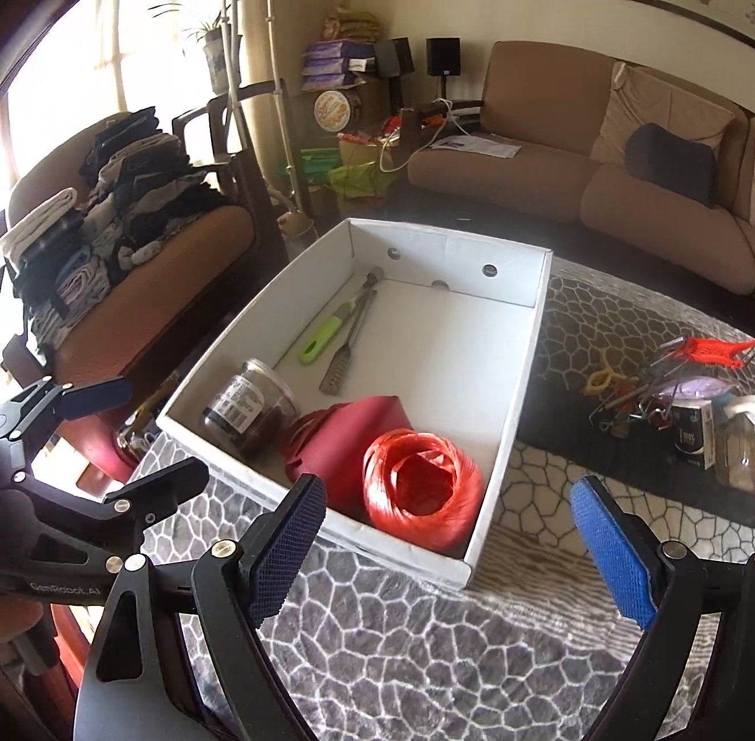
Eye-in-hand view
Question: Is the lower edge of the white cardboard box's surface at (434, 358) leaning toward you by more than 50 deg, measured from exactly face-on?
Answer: No

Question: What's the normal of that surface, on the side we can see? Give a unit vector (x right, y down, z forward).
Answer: (-0.14, -0.63, -0.76)

